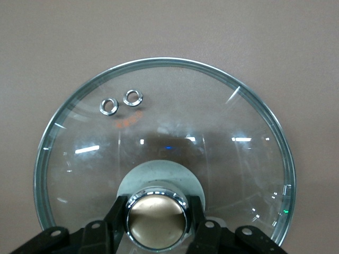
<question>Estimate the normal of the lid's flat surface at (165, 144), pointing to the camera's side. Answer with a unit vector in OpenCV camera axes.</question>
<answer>x=-0.02, y=0.08, z=-1.00</answer>
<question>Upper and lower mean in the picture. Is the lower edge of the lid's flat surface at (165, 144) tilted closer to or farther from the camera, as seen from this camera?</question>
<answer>Farther.</answer>
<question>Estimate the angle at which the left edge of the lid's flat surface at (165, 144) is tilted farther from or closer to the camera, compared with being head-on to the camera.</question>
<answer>Farther by 2 degrees.</answer>
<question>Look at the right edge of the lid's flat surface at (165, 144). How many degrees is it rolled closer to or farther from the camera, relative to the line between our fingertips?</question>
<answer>Closer by 1 degree.</answer>
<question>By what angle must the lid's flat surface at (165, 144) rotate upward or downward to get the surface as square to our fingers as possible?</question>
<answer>0 degrees.</answer>
